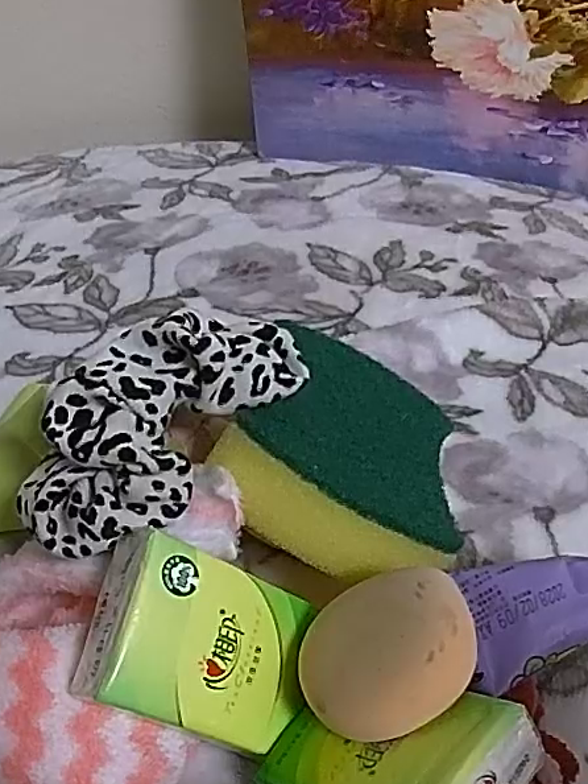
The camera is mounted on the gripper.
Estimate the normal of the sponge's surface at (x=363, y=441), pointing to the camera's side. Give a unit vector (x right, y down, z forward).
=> [0.49, -0.75, -0.45]
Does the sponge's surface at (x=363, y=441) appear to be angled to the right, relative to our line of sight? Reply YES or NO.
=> YES
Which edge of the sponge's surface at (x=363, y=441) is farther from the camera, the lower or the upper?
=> The upper edge.
